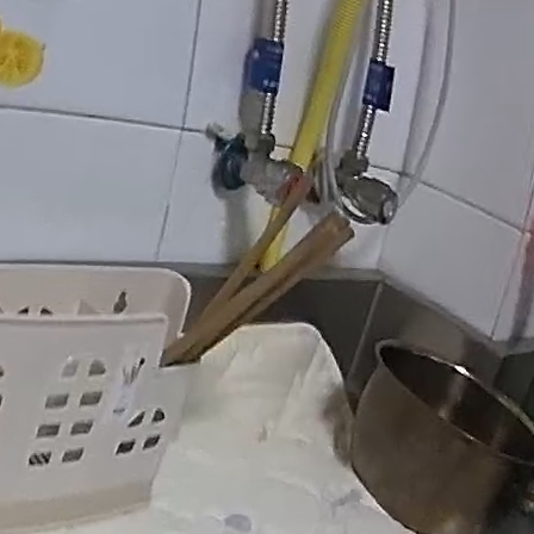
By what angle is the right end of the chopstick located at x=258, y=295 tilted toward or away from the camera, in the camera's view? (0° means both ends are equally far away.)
10° toward
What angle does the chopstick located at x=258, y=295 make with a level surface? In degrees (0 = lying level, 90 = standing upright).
56°
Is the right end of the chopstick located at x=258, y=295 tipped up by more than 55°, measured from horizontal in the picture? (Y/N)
N
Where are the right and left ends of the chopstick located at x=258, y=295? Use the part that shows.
x=347, y=221 and x=165, y=367
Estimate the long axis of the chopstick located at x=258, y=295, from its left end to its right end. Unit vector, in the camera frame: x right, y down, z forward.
(0.78, -0.60, -0.14)
